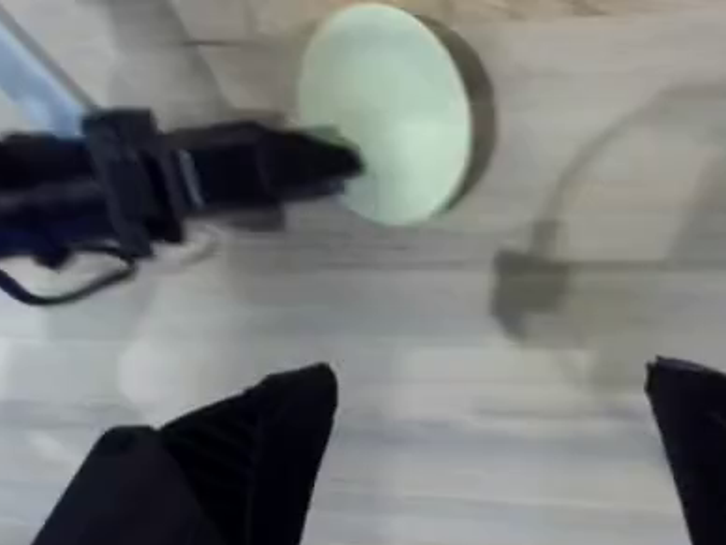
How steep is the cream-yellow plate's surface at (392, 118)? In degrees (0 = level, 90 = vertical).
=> 3 deg
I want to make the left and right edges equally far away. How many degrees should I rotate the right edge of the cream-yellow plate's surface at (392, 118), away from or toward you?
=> turn it away from me by 21 deg
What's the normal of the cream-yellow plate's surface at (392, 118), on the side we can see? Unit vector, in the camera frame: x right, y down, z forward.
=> [-0.40, 0.16, -0.90]
